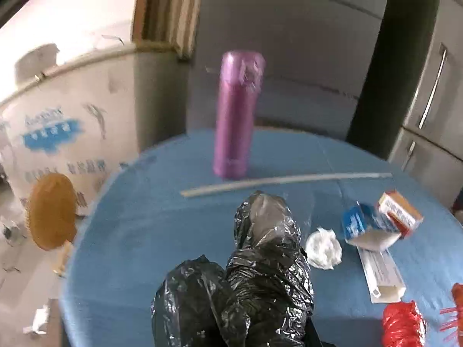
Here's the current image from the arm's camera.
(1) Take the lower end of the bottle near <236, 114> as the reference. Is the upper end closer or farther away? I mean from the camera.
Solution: Closer
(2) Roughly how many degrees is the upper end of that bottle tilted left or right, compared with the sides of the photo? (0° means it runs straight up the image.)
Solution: 7° right
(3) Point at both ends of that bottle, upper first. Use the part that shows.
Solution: <245, 50> and <229, 179>
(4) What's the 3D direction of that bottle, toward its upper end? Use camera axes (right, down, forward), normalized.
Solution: (0.07, -0.86, -0.50)
